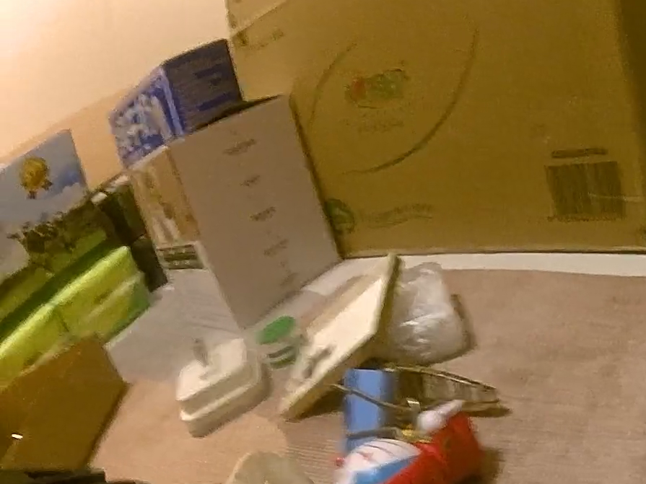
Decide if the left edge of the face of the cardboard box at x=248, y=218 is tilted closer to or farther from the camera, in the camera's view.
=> closer
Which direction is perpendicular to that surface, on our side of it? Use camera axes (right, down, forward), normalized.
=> (0.57, -0.02, -0.82)
